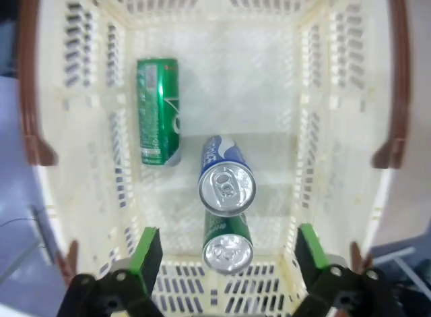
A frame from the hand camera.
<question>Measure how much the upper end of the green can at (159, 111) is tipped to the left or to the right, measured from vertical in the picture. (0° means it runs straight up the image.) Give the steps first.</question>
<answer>Ends: upper (159, 58); lower (161, 165)
Result: 1 deg to the left</answer>
